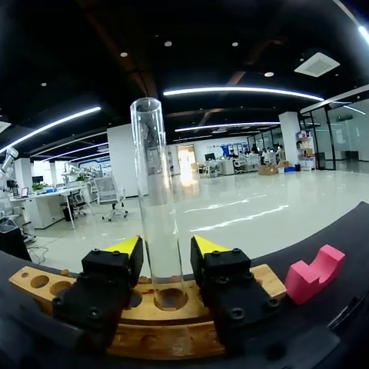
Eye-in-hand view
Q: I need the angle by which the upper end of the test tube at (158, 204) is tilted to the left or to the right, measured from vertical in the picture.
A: left by 7 degrees
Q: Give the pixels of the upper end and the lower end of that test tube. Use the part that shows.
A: (148, 97) and (172, 309)
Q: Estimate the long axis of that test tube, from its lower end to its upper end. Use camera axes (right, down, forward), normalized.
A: (-0.12, -0.99, 0.05)
